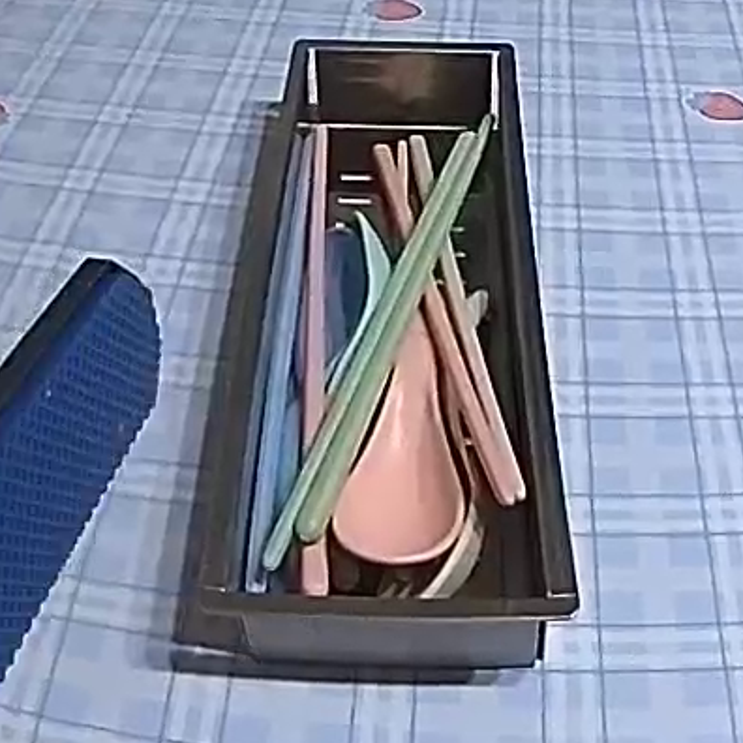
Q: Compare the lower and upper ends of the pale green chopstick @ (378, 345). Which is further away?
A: upper
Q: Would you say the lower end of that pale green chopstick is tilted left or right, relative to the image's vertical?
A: left
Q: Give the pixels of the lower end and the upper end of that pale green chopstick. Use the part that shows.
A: (276, 574) and (483, 114)
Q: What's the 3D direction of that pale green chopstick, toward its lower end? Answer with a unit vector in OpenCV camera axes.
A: [-0.30, 0.68, -0.67]
